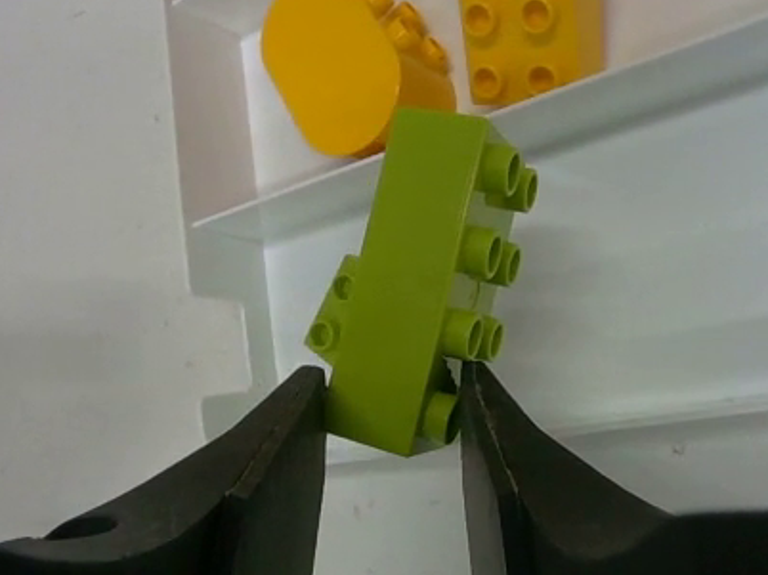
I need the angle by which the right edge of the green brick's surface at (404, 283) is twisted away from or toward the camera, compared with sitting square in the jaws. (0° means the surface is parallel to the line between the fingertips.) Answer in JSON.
{"direction": "toward", "degrees": 18}
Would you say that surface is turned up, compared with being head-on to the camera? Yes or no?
yes
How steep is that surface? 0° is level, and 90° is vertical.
14°
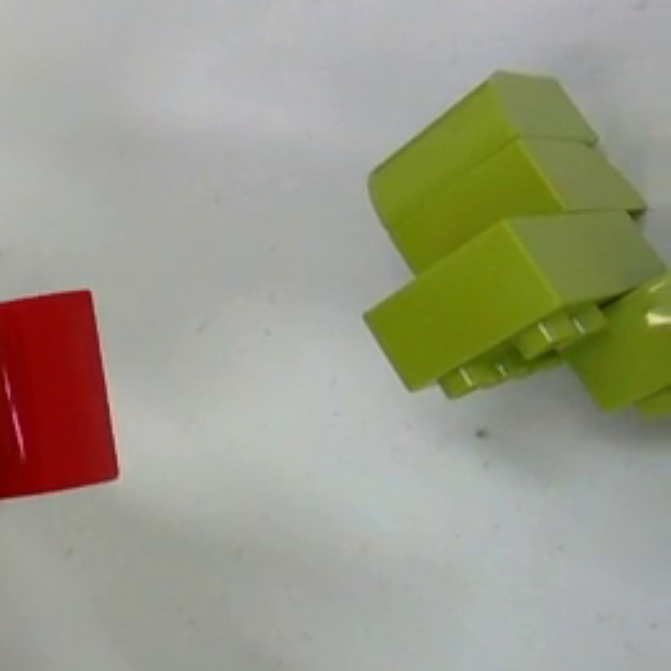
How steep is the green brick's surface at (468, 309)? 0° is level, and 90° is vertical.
19°
